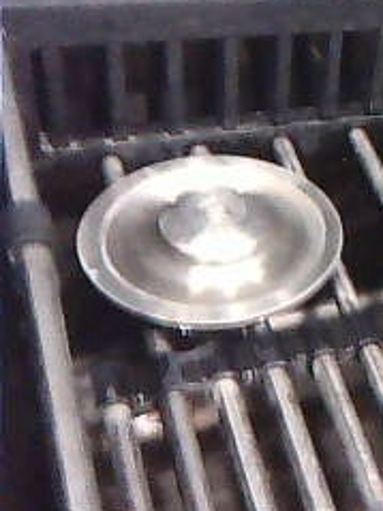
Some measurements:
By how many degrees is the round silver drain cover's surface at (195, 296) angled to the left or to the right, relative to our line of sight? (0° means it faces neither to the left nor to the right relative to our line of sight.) left by 2 degrees
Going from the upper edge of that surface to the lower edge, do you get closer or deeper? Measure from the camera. closer
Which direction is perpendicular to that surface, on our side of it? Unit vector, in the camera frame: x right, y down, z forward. (-0.02, -0.67, -0.74)
